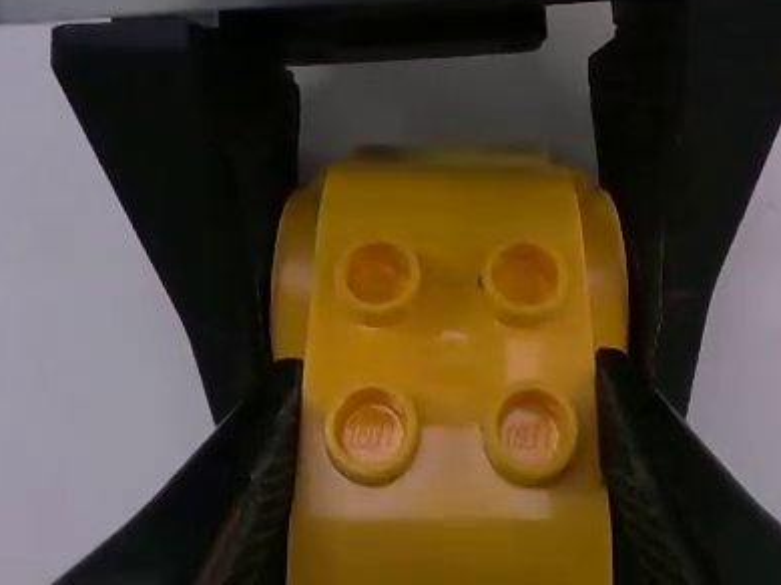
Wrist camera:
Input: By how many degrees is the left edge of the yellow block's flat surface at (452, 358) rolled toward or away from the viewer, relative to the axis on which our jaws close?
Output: toward by 2 deg
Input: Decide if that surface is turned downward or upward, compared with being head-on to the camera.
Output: up
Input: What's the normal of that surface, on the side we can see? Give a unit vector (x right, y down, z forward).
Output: [-0.04, -0.39, -0.92]
